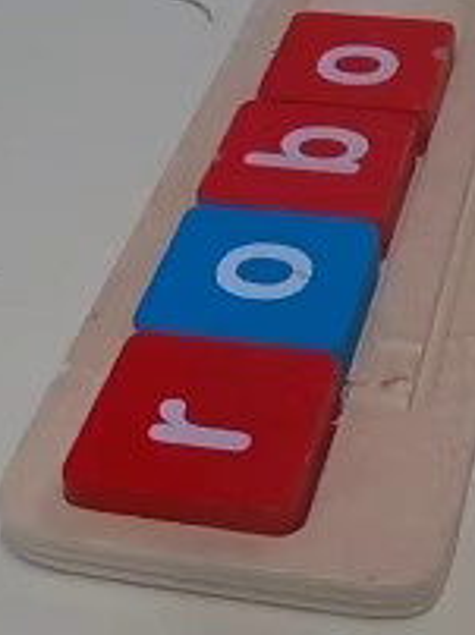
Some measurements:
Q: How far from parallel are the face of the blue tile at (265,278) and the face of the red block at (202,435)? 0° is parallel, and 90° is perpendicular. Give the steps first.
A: Normal (right, down, forward): (-0.06, -0.76, -0.64)
Other normal: (-0.08, -0.75, -0.66)
Result: 2°.
